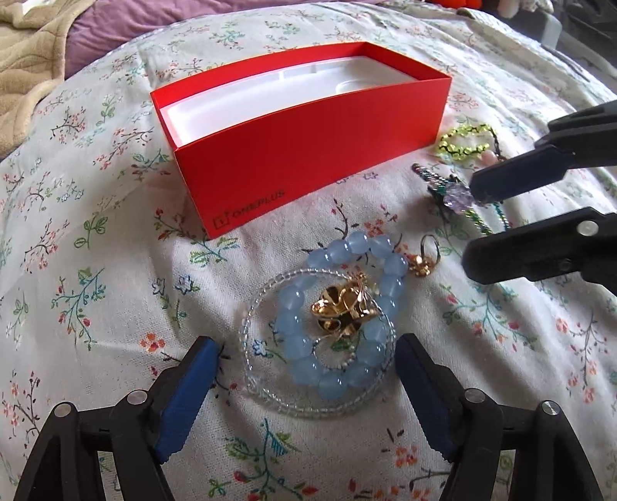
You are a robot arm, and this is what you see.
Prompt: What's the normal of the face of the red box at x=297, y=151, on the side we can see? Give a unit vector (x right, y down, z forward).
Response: x=0.52, y=0.68, z=-0.52

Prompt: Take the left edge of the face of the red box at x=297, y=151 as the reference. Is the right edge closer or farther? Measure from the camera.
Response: Farther.

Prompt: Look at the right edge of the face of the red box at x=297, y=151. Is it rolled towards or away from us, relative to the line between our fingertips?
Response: Away.

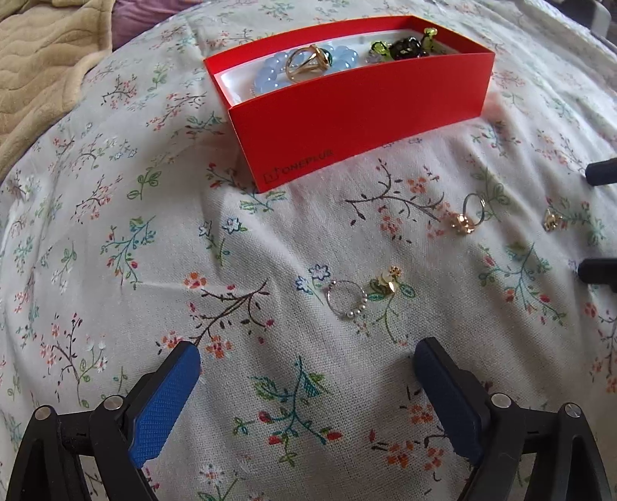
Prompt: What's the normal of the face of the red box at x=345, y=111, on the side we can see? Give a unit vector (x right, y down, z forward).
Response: x=0.39, y=0.75, z=-0.53

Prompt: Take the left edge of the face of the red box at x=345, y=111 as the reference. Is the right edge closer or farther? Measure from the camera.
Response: Farther.

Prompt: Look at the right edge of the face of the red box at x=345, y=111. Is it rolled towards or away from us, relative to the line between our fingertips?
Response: Away.

